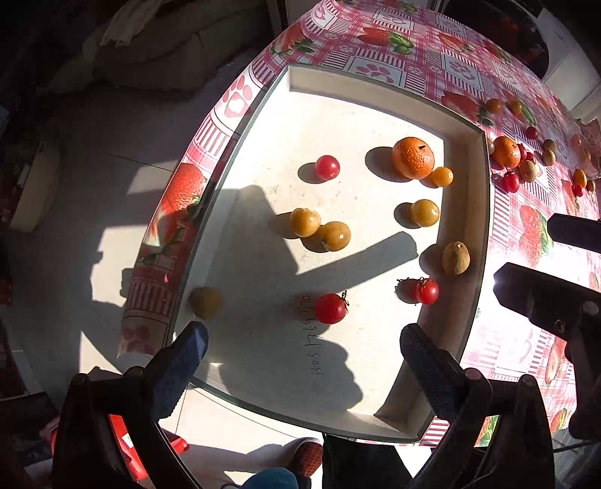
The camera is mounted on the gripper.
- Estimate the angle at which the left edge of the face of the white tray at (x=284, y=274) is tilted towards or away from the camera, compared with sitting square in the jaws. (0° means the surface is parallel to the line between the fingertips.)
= 4° away.
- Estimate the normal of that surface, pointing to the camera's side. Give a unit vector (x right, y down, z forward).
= (-0.06, -0.19, -0.98)
